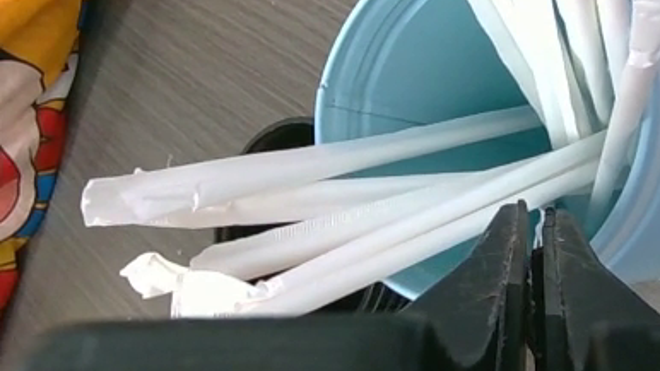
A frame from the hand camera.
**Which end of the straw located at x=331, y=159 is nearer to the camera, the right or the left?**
Left

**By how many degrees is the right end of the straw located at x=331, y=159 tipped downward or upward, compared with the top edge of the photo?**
Up by 12 degrees

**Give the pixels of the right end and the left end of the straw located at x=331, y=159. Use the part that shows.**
x=537, y=117 and x=82, y=211

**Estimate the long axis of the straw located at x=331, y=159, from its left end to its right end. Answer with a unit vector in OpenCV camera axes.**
[0.83, -0.20, 0.53]

